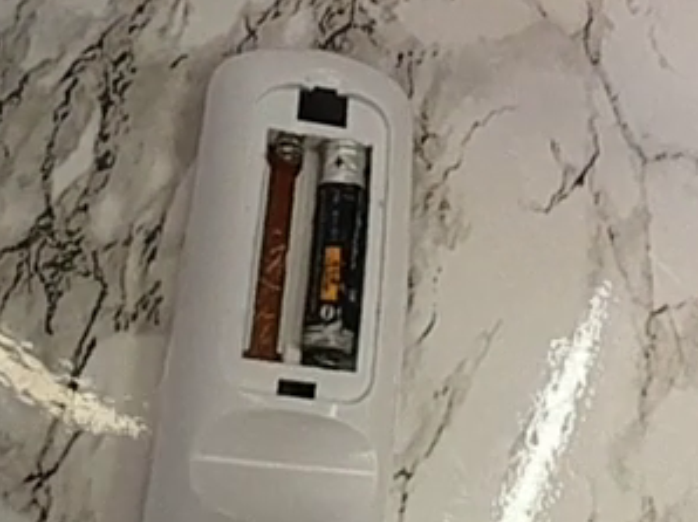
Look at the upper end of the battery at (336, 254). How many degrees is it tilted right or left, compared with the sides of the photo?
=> 5 deg right
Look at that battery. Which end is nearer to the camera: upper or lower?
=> The lower end
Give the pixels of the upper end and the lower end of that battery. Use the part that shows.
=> (346, 141) and (324, 368)
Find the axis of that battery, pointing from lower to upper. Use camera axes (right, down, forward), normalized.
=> x=0.08, y=-0.95, z=0.29
